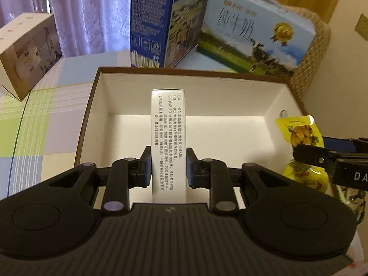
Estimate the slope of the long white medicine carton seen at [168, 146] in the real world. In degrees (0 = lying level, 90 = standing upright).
29 deg

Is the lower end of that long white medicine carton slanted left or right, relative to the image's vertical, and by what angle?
1 deg right

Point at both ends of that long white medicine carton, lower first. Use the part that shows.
[168, 203] and [167, 89]

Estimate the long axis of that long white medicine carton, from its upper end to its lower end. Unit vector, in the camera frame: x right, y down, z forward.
x=0.02, y=1.00, z=-0.02

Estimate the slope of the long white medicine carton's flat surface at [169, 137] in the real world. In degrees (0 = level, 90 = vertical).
30 deg

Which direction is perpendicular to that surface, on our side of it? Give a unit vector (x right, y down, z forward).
x=0.10, y=-0.02, z=-0.99

